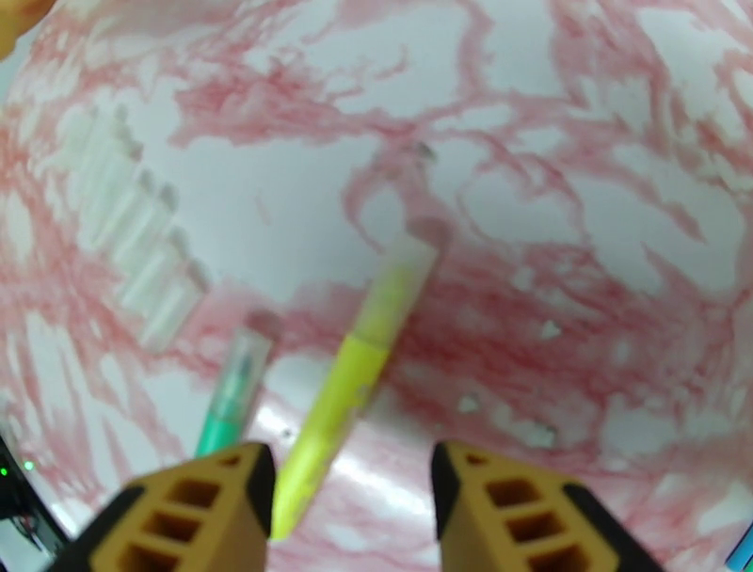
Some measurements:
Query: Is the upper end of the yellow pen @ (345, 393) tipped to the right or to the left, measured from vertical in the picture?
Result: to the right
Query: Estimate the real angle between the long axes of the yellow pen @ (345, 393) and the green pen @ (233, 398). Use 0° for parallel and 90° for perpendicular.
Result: 4 degrees
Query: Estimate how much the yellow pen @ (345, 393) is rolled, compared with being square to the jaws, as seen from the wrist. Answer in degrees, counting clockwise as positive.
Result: 28
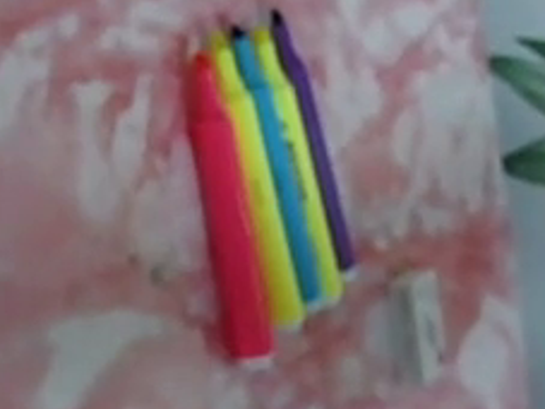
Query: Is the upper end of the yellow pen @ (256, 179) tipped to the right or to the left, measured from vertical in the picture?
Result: to the left
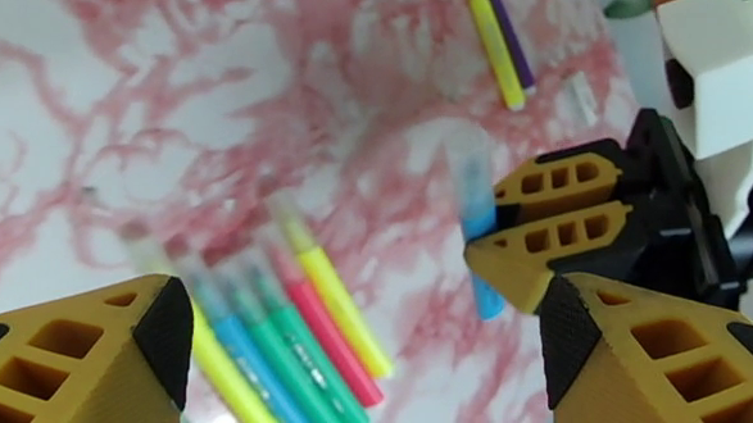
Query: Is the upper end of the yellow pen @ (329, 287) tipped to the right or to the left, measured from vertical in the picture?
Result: to the left
